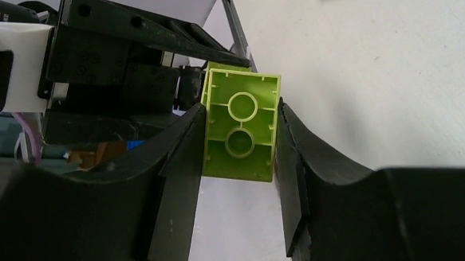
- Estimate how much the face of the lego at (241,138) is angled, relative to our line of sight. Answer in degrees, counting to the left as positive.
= 1
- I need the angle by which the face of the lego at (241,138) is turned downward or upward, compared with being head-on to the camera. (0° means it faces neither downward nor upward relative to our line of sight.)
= down by 4°
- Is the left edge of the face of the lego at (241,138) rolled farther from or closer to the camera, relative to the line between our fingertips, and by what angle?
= closer by 1°
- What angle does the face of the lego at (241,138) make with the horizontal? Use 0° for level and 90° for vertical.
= 59°
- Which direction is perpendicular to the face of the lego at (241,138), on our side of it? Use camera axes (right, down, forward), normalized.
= [-0.05, 0.04, -1.00]
